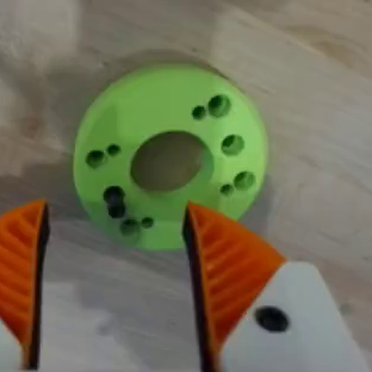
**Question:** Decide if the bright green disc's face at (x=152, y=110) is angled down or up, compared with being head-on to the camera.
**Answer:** down

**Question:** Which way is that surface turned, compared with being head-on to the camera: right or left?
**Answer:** right

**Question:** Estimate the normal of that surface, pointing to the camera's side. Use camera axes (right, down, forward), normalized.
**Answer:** x=0.21, y=0.38, z=-0.90

